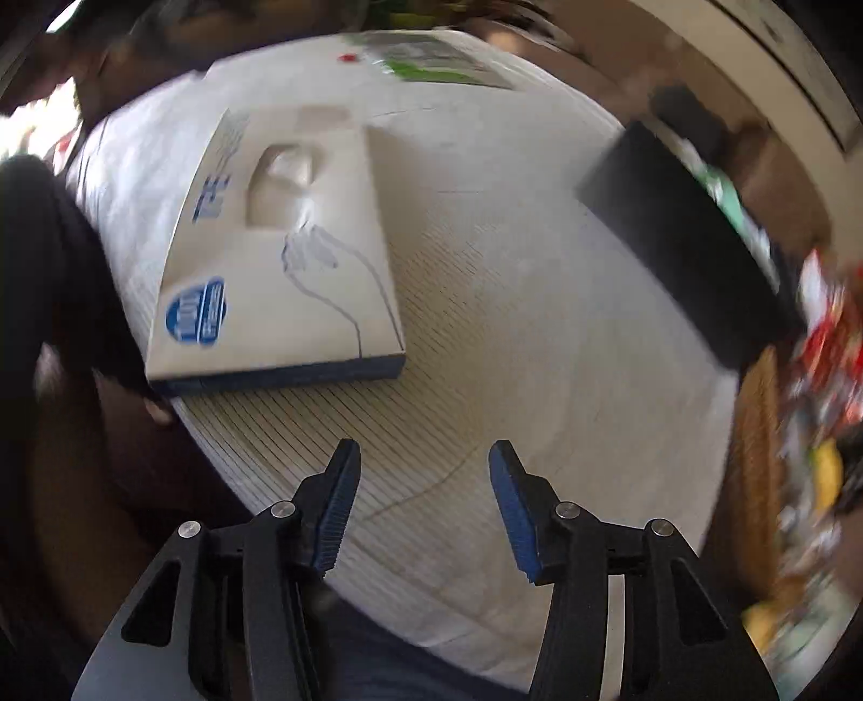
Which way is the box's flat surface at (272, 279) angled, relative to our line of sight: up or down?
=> up
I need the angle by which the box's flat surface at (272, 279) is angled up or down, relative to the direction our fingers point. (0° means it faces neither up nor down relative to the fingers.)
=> up by 39°
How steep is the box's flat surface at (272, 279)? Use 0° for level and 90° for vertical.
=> 2°
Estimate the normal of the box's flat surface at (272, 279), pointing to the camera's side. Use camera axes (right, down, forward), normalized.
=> (0.27, -0.42, -0.87)
